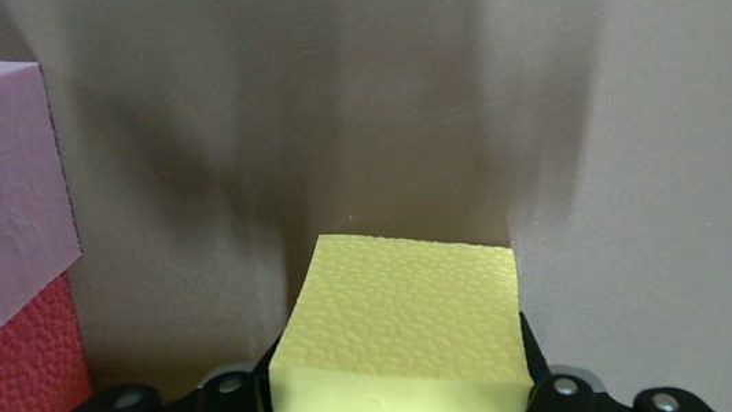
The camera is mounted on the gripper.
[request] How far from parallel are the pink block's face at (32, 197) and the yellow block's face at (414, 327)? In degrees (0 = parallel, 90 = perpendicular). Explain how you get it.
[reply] Normal (right, down, forward): (1.00, 0.01, -0.07)
Other normal: (0.06, -0.88, -0.48)
Result: 85 deg.
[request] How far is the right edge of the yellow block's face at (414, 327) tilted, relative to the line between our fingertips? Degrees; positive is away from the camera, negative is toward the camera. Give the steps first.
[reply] Normal (right, down, forward): (0.06, -0.88, -0.48)
Line between the fingertips: (0.99, -0.01, -0.15)
Result: 8
